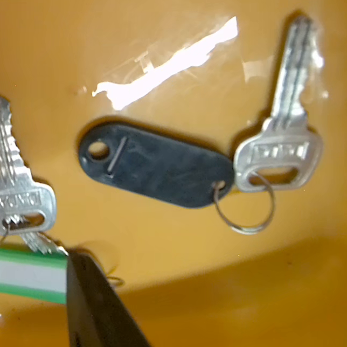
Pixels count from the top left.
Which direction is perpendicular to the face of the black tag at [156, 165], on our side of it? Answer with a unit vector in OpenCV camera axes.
x=0.26, y=0.63, z=-0.74
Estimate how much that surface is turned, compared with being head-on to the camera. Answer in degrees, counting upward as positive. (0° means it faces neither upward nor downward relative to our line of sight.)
-39
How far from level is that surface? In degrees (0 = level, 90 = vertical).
1°
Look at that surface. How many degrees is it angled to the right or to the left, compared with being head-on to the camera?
Right by 17°
